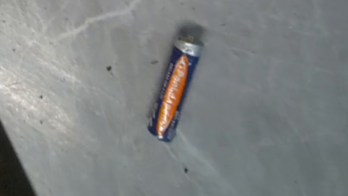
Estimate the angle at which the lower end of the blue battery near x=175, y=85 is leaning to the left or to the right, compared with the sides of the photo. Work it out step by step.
Ends: lower x=157, y=138; upper x=192, y=34
Result: 18 degrees to the left
